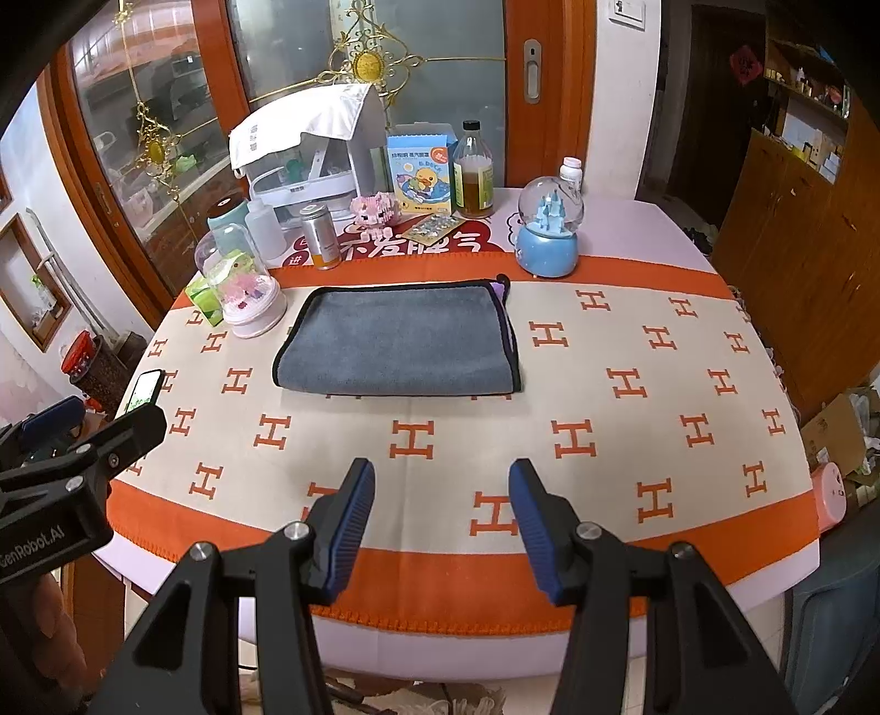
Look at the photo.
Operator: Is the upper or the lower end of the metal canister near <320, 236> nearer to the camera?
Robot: Upper
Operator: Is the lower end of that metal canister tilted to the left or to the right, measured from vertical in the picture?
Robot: Right
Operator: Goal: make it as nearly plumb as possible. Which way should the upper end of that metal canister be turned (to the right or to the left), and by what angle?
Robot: Turn it 4° left
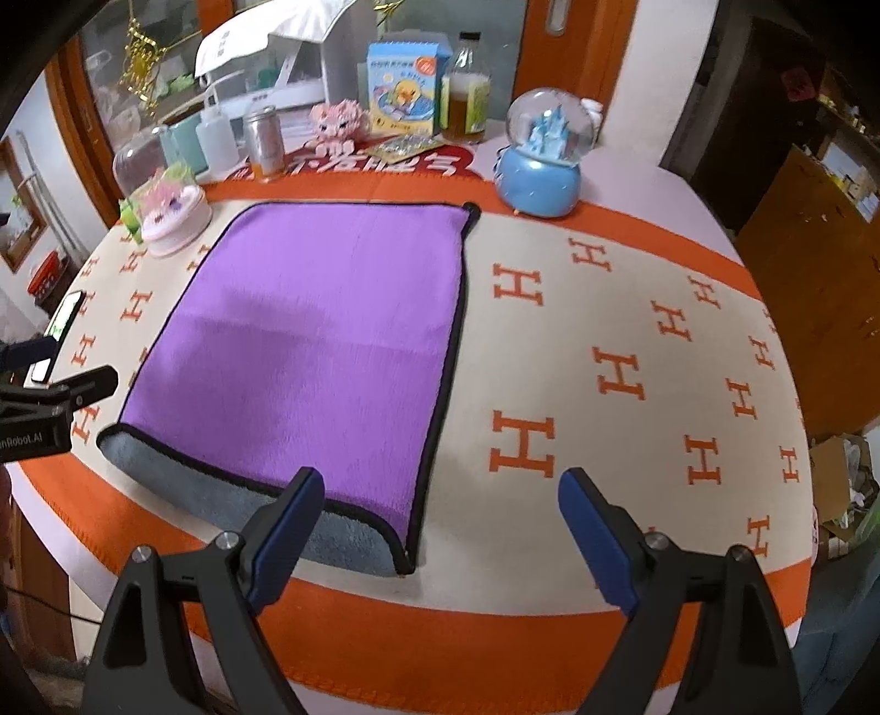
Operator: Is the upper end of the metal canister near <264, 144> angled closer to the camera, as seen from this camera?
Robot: Yep
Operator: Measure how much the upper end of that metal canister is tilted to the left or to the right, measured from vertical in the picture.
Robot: 9° left
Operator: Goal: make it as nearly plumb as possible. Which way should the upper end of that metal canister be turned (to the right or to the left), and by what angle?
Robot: Turn it 5° left
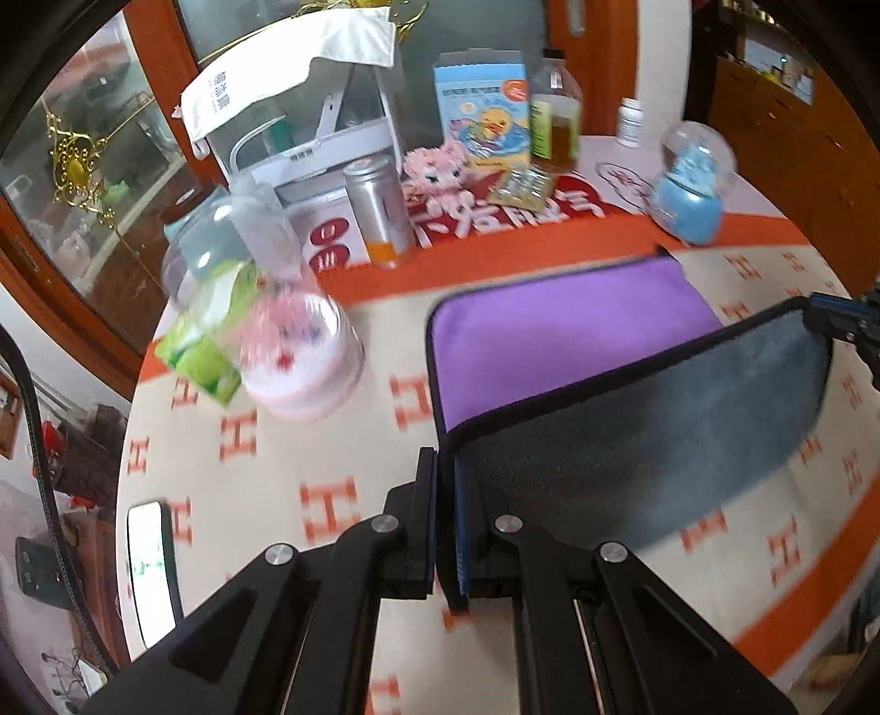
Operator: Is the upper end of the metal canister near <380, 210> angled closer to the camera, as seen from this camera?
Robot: Yep
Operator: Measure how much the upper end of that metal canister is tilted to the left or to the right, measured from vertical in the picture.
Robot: 16° left
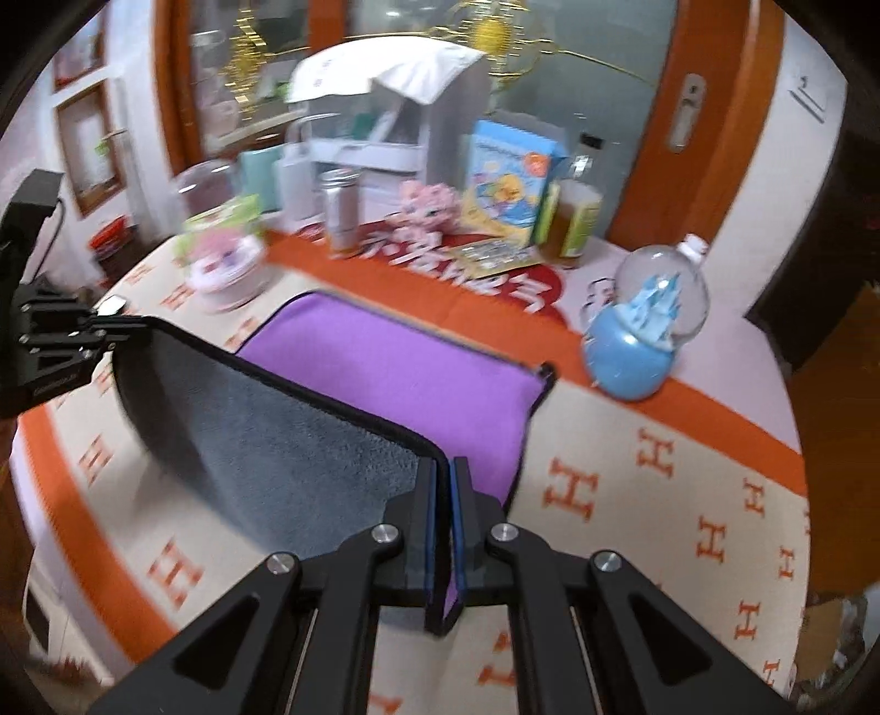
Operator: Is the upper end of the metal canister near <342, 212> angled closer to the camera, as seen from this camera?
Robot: Yep
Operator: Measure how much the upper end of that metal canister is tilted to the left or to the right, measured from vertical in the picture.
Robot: 4° left
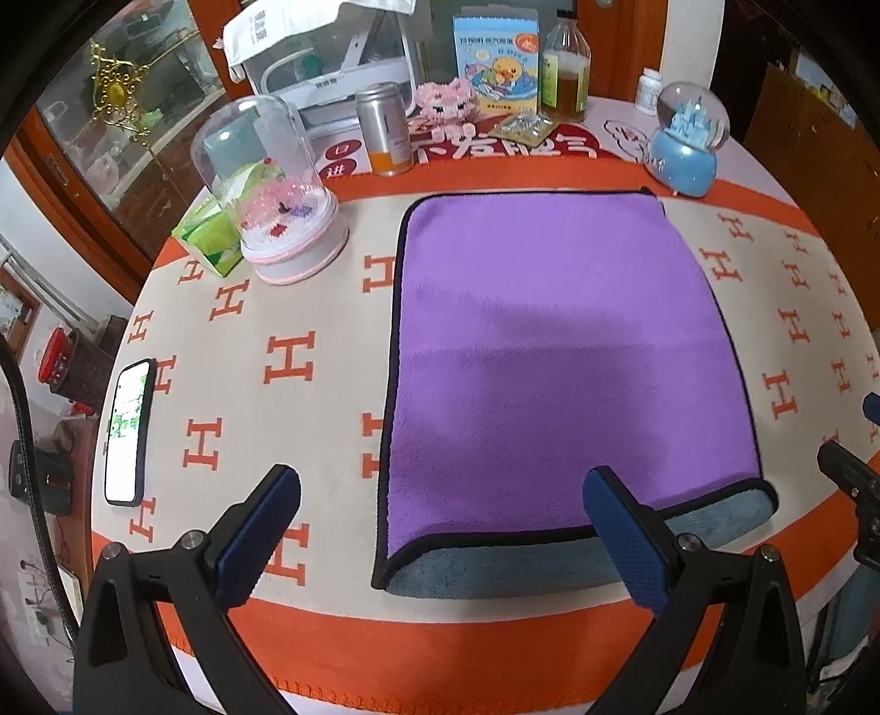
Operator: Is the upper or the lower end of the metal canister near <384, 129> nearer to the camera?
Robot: Upper
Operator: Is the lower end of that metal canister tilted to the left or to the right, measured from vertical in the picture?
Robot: Right
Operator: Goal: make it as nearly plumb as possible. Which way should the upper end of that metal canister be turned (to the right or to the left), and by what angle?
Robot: Turn it 2° left
